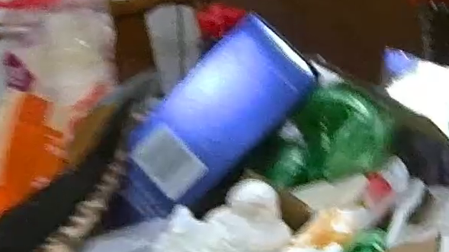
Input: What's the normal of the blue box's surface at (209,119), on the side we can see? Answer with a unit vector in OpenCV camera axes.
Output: [-0.15, -0.15, -0.98]
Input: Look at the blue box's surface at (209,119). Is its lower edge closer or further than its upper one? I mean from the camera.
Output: Closer
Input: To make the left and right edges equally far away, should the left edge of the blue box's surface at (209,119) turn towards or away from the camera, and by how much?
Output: Turn it 10 degrees towards the camera
